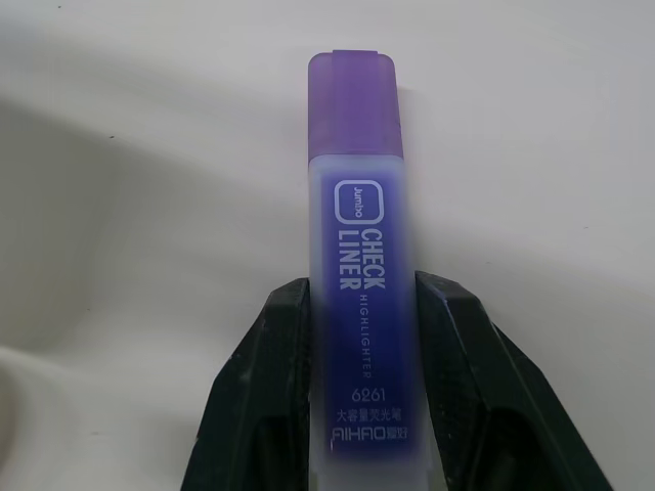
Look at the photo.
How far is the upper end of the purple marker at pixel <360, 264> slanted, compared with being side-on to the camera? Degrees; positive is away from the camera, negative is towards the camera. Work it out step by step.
Ends: upper <348, 49>; lower <371, 490>
Axis, lower to upper (right, down, forward): x=-0.03, y=-0.96, z=0.29
Result: 18

